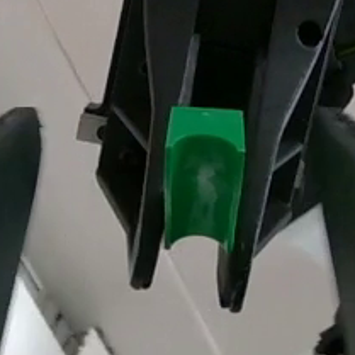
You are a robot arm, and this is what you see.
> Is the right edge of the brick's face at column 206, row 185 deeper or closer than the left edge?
deeper
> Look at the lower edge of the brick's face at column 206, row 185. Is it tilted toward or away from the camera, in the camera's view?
away
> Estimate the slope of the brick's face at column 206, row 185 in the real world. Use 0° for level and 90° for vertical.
86°
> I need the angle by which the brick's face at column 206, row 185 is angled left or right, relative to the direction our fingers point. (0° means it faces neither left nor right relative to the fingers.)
right by 10°
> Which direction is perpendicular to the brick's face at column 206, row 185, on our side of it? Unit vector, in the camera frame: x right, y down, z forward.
x=0.12, y=0.58, z=-0.81
